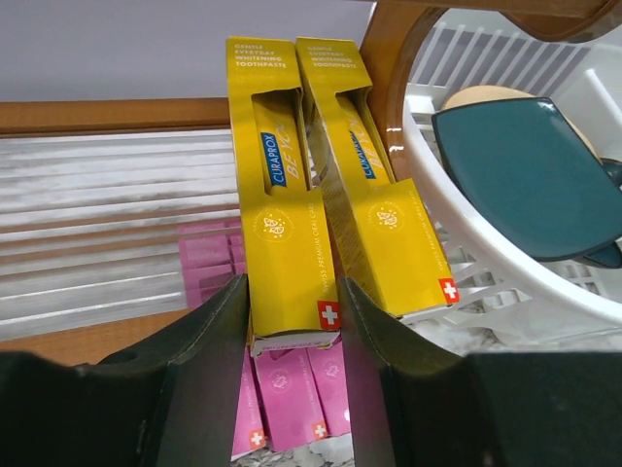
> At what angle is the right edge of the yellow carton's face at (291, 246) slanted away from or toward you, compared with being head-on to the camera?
9 deg away
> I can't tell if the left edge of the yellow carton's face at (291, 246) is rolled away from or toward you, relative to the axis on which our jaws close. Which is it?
Toward
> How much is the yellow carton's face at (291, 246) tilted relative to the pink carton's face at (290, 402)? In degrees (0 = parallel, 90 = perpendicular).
1 deg
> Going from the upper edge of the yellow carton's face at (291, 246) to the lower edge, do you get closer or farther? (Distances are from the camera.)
Closer
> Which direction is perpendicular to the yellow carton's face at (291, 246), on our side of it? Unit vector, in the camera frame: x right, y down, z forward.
(0.19, -0.47, -0.86)
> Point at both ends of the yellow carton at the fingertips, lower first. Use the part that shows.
(298, 349) and (259, 35)
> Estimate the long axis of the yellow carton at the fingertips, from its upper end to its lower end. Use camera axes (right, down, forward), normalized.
(0.14, 0.87, -0.48)
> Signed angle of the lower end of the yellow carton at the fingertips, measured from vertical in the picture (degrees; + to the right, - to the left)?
7
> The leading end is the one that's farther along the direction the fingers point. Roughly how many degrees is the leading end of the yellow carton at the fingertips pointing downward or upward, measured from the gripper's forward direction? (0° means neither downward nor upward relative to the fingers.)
12 deg up
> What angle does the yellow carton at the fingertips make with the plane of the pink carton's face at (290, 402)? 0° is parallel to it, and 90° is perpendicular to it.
1 deg
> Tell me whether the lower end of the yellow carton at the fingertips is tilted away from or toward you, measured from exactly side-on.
Toward
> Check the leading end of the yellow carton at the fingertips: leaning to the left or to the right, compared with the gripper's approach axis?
Left
